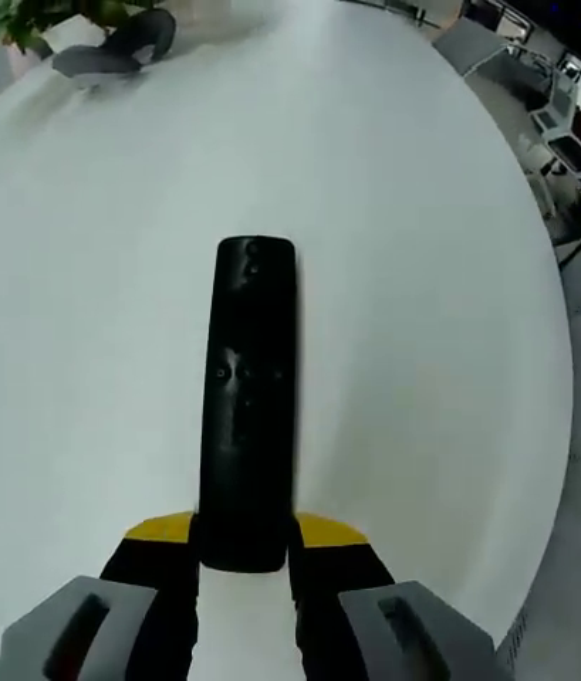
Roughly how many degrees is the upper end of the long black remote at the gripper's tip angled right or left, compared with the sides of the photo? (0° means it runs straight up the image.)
3° right.
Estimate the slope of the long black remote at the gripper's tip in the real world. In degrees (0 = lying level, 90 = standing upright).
2°.
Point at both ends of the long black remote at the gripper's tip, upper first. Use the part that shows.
(260,236) and (241,572)
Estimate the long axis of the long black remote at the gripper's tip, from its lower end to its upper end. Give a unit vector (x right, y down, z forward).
x=0.02, y=-0.95, z=0.30
